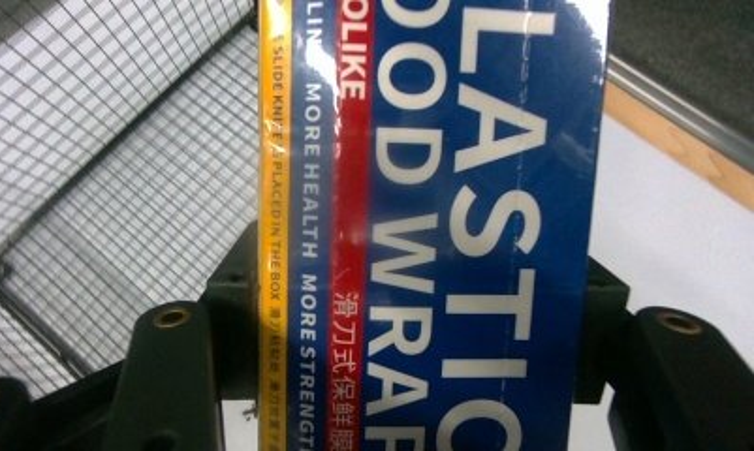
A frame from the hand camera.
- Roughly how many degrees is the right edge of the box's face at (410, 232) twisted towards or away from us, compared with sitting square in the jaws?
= 1° away from us
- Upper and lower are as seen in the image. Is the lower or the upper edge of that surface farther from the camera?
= The lower edge
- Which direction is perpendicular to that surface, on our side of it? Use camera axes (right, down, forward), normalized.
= [0.07, 0.13, -0.99]
